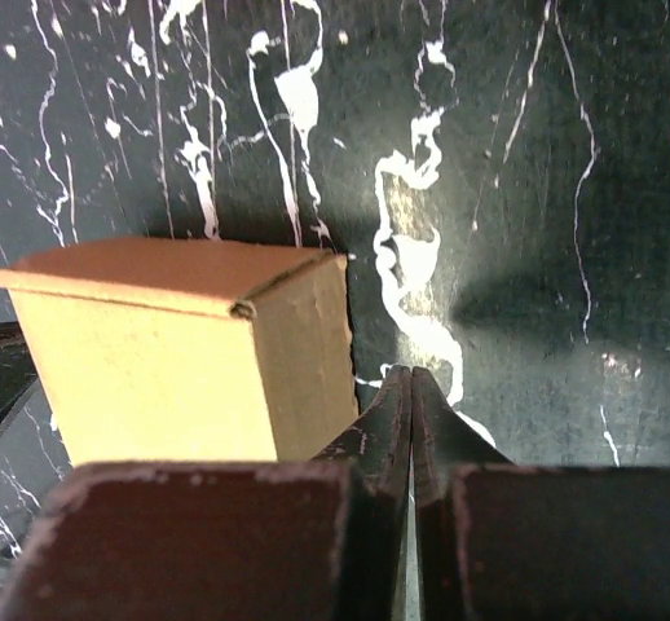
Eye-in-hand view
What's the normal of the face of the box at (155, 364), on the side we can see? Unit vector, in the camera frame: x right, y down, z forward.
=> (-0.45, 0.40, -0.80)
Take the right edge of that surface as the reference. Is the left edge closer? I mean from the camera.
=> No.
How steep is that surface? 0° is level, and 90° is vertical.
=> 2°.
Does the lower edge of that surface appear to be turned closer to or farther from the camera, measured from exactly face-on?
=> Farther.
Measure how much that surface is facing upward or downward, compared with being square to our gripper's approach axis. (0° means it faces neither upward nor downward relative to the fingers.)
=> 25° up.
